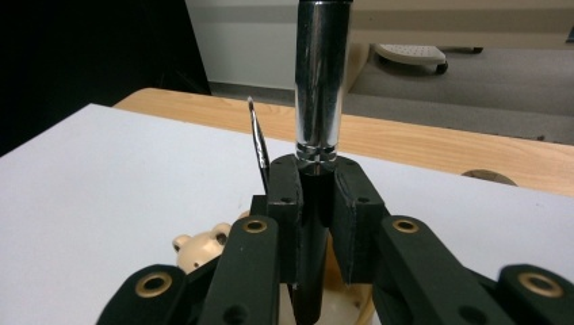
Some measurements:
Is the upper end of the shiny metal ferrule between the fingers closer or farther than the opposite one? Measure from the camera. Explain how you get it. Ends: upper <323, 1>; lower <316, 170>
Axis, lower to upper (right, down, forward): [-0.01, -0.88, -0.47]
Result: closer
